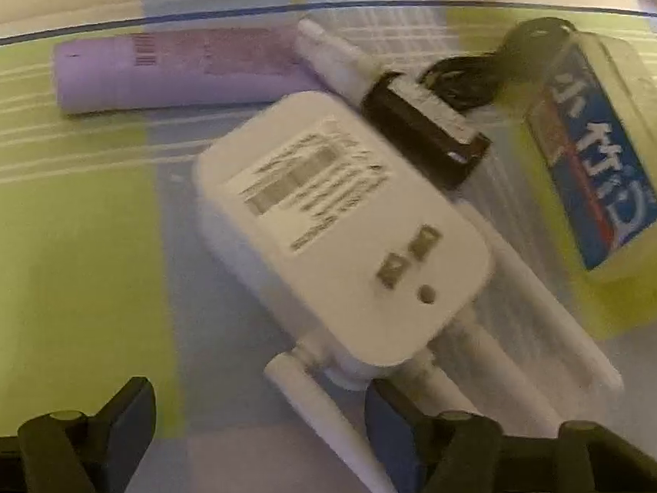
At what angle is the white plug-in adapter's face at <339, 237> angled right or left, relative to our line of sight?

7 degrees right.

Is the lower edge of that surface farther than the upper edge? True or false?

False.

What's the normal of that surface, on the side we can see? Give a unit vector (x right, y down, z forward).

(0.09, -0.43, -0.90)

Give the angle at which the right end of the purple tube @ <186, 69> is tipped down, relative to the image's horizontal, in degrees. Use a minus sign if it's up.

-3

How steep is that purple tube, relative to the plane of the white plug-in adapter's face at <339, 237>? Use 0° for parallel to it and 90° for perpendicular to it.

14 degrees.

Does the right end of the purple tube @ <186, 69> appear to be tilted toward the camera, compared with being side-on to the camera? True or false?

False.

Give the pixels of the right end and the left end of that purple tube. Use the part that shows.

<319, 65> and <53, 80>

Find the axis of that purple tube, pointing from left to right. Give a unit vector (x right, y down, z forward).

(0.90, -0.13, 0.42)

